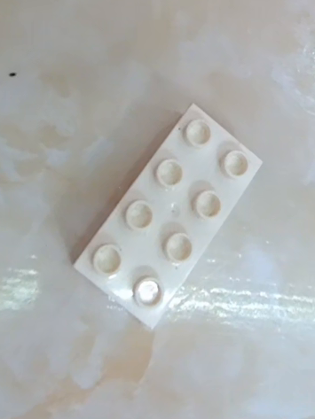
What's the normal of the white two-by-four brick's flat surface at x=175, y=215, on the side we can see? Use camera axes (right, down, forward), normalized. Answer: [0.12, -0.08, -0.99]
